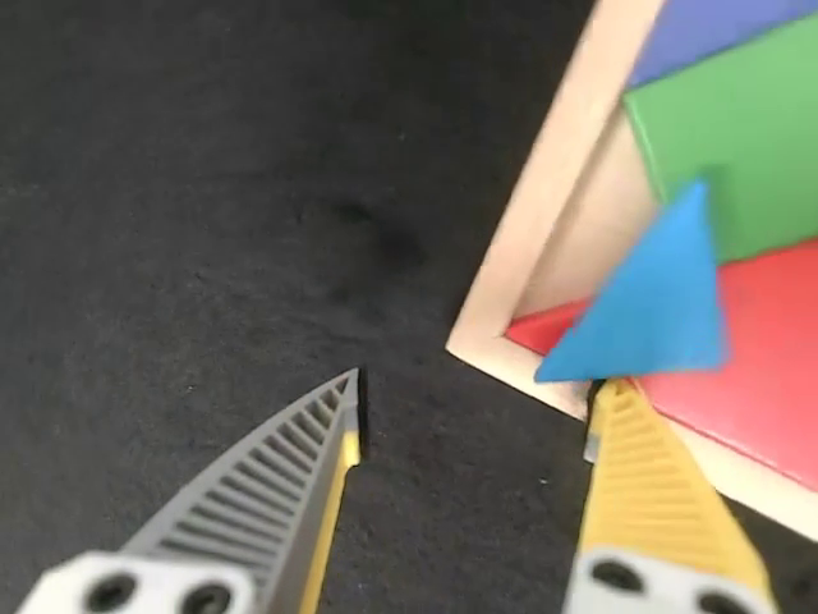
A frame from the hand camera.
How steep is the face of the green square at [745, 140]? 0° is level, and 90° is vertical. 3 degrees
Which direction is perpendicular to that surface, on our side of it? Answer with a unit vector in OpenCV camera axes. (-0.29, 0.29, -0.91)
